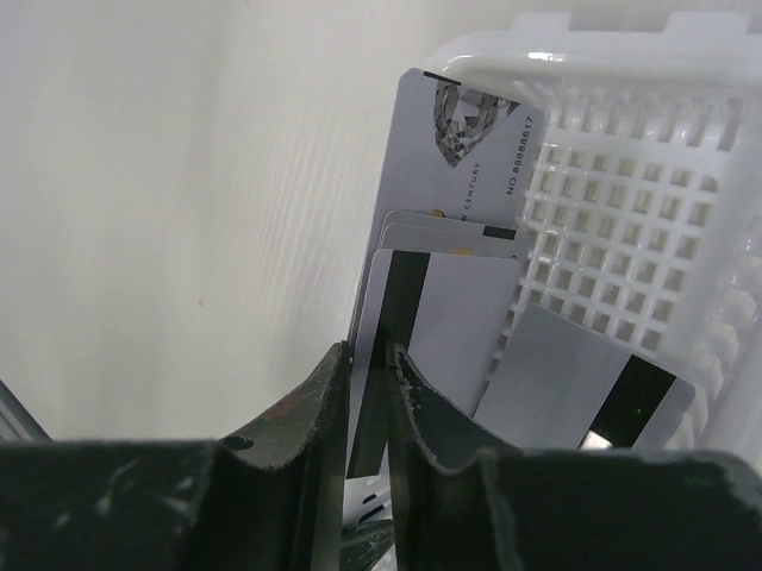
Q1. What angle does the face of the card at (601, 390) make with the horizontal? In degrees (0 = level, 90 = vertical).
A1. 6°

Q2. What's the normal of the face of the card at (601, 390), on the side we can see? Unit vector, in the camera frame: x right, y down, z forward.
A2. [-0.54, 0.04, -0.84]

